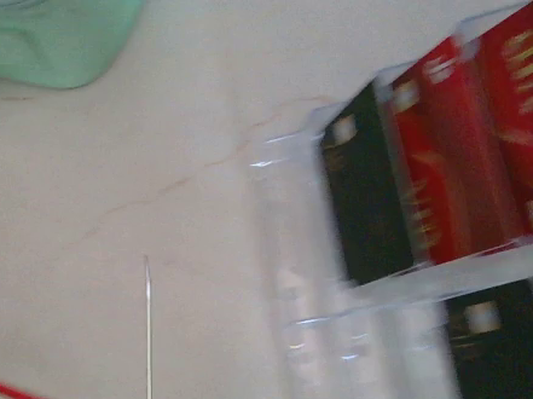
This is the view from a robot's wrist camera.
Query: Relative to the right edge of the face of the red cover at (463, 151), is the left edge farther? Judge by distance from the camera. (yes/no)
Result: Yes.
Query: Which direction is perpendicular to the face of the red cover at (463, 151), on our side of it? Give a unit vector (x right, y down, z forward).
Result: (-0.82, 0.03, -0.57)
